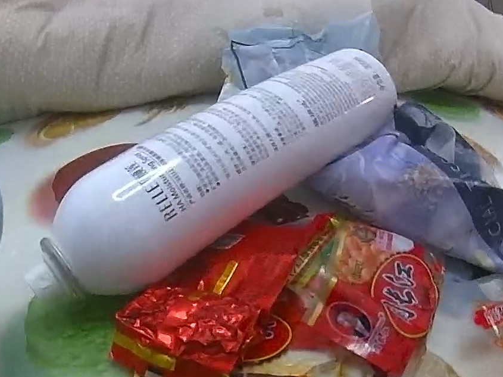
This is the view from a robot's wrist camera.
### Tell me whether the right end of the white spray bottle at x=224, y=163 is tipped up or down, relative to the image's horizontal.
up

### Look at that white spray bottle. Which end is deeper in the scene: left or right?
right

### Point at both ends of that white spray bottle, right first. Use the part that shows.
x=389, y=75 and x=67, y=266

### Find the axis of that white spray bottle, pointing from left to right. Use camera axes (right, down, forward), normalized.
x=0.71, y=-0.47, z=0.52

